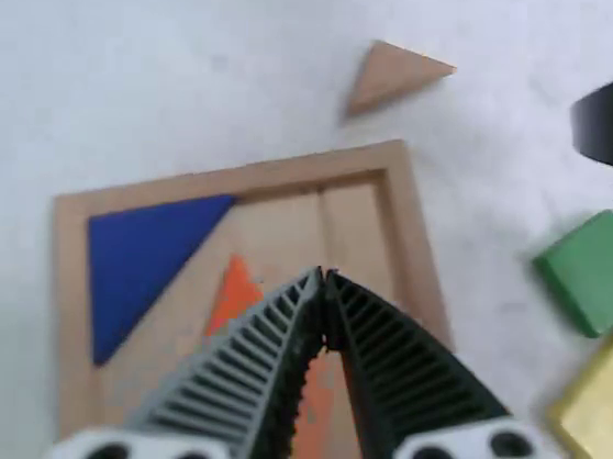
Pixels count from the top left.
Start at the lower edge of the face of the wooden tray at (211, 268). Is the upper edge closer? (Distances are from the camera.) nope
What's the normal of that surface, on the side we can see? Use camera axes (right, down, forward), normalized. [0.03, -0.24, -0.97]
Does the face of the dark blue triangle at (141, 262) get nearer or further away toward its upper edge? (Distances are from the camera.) further away
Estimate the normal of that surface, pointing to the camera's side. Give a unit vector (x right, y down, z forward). [0.03, -0.21, -0.98]
